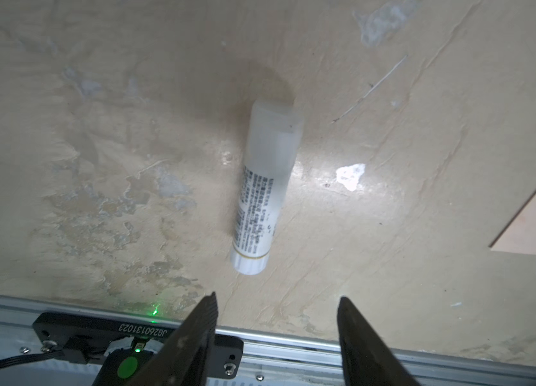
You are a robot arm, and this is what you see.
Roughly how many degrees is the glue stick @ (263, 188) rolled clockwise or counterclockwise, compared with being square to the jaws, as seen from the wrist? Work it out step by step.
Ends: lower (246, 275); upper (281, 102)
Axis, upper to lower (right, down, forward): (-0.19, 0.83, 0.52)
Fingers: (0.02, -0.47, 0.88)
Result: Clockwise by 12 deg
